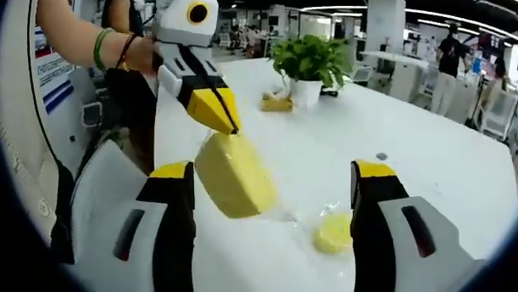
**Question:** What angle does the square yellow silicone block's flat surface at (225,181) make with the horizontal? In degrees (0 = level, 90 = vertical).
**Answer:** 71°

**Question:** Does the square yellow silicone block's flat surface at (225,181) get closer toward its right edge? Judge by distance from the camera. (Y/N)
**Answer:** Y

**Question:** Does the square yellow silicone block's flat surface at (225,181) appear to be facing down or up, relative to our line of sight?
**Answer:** down

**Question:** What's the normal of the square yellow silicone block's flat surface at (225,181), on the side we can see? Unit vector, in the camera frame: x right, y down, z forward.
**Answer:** x=-0.56, y=0.23, z=-0.80

